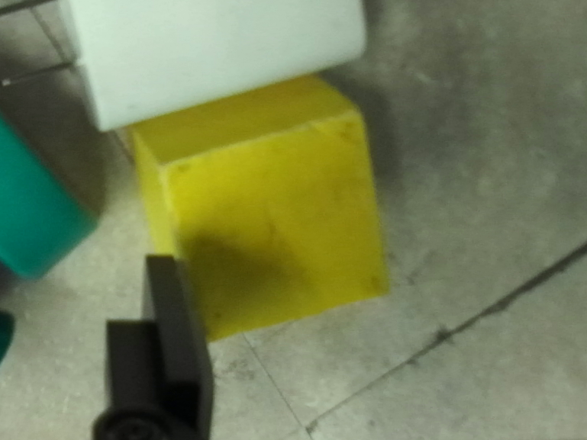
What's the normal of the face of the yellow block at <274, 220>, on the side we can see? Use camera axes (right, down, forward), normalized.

[0.34, 0.22, -0.91]

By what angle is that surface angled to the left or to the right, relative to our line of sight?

19 degrees right

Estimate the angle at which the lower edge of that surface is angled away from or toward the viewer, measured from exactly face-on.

14 degrees away

